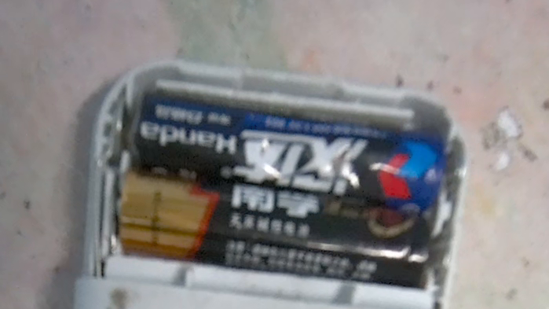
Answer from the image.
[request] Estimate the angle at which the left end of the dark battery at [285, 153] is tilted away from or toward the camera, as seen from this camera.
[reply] Toward by 2°
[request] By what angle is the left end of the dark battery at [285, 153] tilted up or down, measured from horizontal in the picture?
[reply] Up by 9°
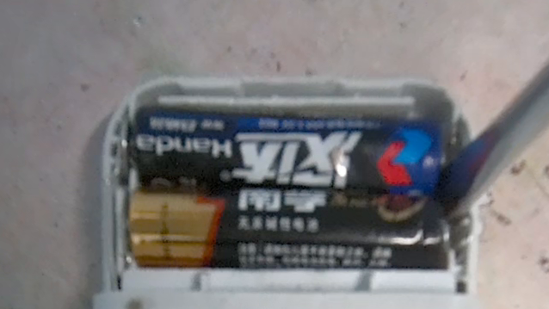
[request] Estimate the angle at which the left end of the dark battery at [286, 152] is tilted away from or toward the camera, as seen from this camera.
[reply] Away by 3°
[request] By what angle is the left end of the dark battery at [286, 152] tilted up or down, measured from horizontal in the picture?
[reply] Up by 1°
